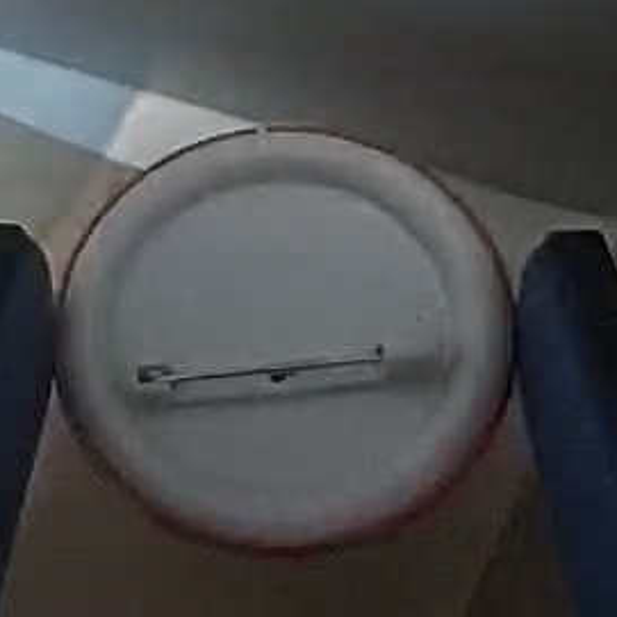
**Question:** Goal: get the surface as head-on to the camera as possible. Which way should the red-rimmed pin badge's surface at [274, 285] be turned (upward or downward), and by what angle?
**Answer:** turn it downward by 21°

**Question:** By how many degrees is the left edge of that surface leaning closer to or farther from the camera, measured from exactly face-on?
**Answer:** farther from the camera by 4°

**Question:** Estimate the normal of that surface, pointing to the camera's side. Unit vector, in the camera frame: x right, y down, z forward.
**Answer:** x=-0.04, y=-0.35, z=-0.94

